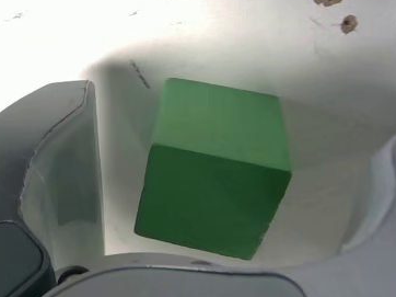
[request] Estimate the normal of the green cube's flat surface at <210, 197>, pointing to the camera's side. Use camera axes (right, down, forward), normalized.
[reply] (0.00, 0.48, -0.88)
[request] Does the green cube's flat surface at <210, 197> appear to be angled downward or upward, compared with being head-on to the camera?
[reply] Down
